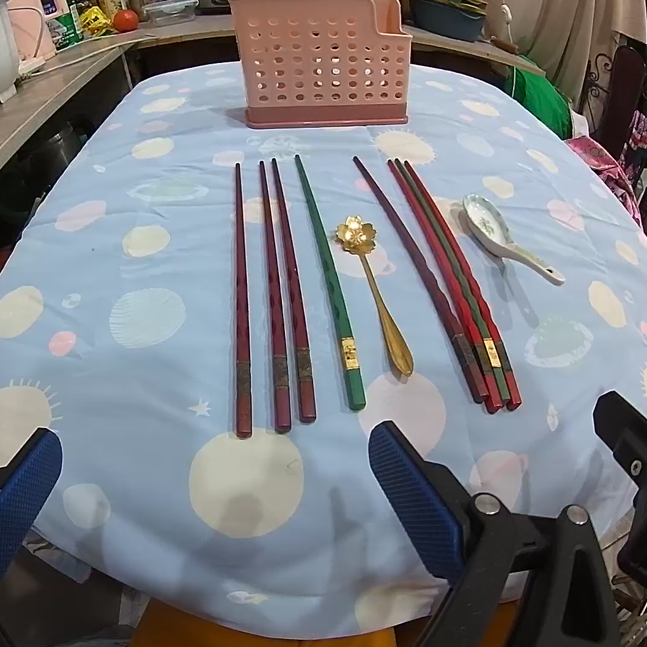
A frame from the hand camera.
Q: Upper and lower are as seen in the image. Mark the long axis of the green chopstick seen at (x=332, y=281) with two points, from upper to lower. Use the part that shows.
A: (x=296, y=155) and (x=358, y=410)
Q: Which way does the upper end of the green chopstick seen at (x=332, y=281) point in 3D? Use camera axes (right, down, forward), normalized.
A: x=-0.15, y=-0.79, z=0.59
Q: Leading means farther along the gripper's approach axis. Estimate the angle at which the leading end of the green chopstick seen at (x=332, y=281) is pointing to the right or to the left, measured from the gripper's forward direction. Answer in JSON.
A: {"direction": "right", "degrees": 3}
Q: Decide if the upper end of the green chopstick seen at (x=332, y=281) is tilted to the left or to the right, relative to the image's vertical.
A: Left.
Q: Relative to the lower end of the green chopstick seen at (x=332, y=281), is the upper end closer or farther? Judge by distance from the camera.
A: Farther.
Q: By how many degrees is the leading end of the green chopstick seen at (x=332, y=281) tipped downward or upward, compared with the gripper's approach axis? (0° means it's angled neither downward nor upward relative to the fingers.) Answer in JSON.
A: {"direction": "up", "degrees": 36}
